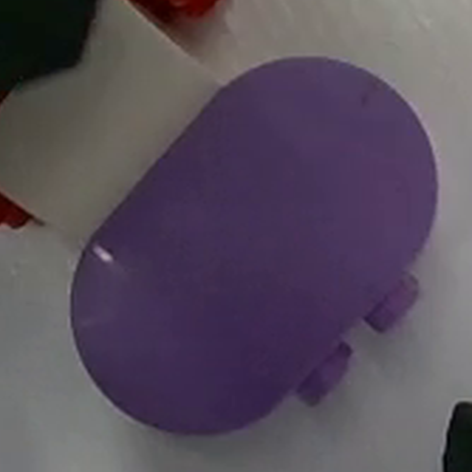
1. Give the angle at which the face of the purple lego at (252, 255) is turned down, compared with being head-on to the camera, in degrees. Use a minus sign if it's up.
5
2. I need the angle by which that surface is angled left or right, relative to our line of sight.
5 deg left
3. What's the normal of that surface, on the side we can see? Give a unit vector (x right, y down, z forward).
[-0.10, 0.06, -0.99]
